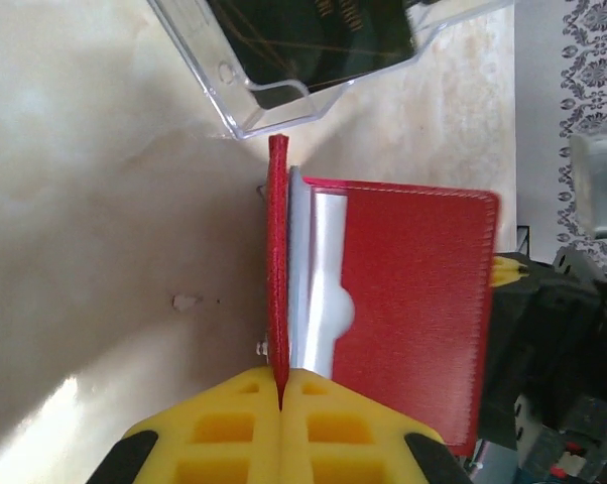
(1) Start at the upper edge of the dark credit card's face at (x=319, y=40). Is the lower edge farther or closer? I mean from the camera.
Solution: Farther.
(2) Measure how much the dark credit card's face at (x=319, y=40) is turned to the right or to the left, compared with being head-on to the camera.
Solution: 6 deg to the left.
